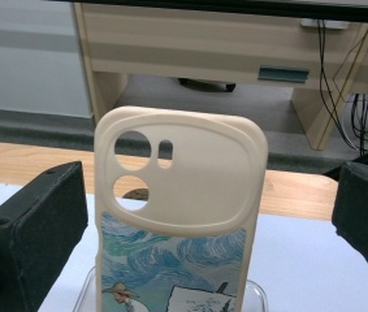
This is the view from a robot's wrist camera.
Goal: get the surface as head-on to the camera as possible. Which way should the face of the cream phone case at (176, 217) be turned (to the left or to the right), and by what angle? turn it right by 8 degrees
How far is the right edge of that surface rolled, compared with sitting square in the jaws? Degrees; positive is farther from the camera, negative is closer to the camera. -6
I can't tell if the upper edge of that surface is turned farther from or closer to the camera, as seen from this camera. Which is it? closer
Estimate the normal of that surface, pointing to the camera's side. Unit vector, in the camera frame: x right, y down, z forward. x=-0.09, y=0.23, z=-0.97
